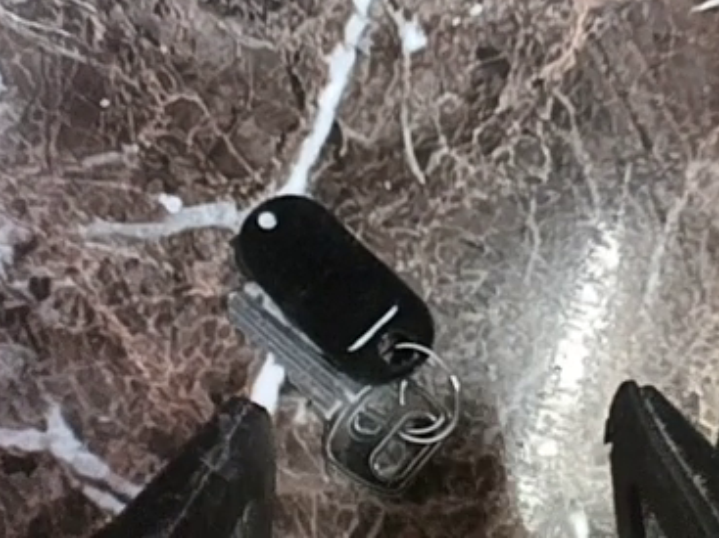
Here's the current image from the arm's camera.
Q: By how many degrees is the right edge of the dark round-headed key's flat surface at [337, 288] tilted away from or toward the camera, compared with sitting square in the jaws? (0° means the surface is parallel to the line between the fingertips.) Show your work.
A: Normal (right, down, forward): x=-0.02, y=-0.22, z=-0.97
Line between the fingertips: x=0.99, y=0.00, z=-0.12
Result: Away by 6°
